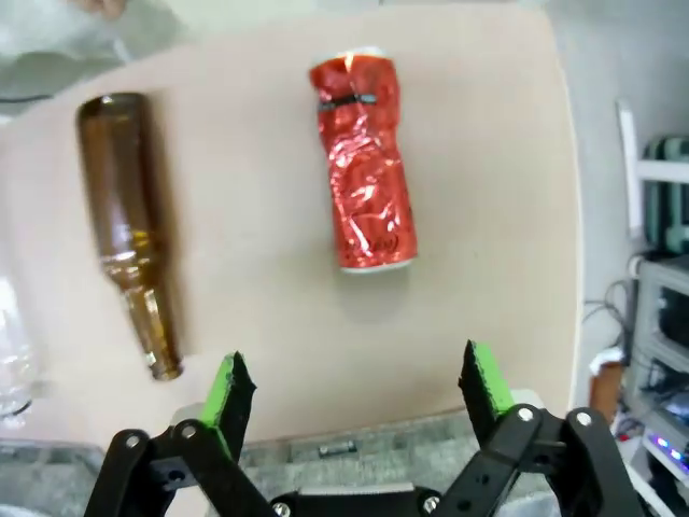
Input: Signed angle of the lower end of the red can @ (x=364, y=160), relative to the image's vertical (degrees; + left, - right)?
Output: -8
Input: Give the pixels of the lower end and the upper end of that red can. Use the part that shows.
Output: (x=378, y=270) and (x=348, y=50)
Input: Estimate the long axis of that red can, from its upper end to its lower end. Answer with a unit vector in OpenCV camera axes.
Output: [0.14, 0.97, 0.21]
